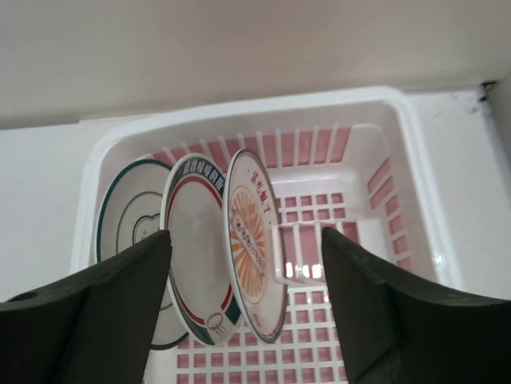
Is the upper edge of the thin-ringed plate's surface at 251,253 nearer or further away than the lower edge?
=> Further away.
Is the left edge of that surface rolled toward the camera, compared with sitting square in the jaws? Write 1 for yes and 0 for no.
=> 1
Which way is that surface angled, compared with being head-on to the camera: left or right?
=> Right.
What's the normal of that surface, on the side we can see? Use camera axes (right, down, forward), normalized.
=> (0.94, -0.19, -0.28)
